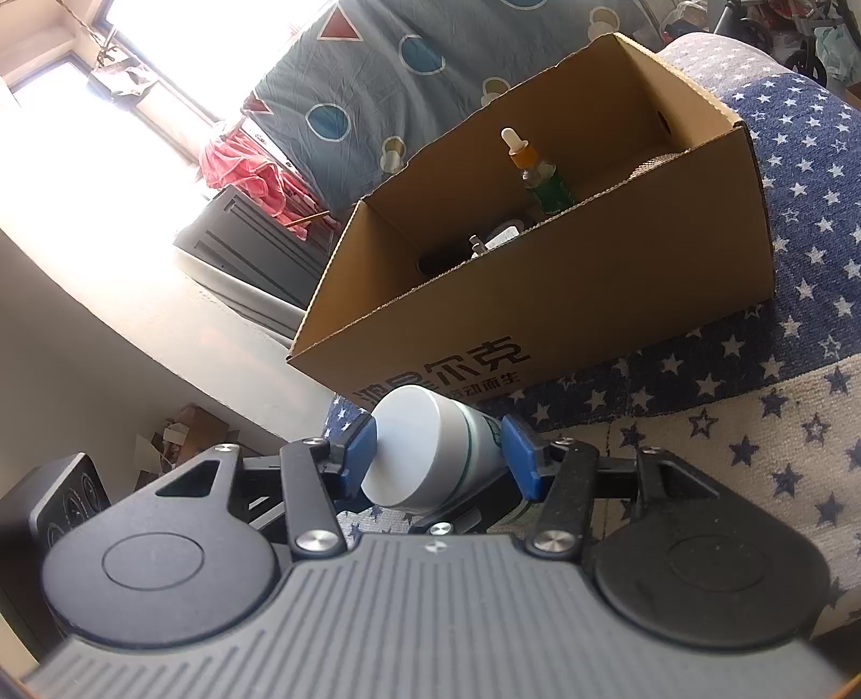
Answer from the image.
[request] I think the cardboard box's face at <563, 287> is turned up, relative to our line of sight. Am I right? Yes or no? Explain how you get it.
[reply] Normal (right, down, forward): x=-0.13, y=0.82, z=-0.56
Result: no
